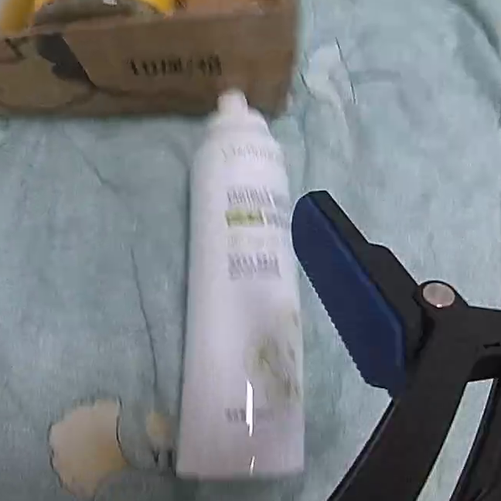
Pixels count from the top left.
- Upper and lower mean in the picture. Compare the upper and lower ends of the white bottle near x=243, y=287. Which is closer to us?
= lower
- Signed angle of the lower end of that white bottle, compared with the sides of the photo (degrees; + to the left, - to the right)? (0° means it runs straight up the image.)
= 0
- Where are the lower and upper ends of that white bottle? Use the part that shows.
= x=234, y=478 and x=235, y=90
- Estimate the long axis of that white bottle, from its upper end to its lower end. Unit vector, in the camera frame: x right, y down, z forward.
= [0.05, 0.91, -0.40]
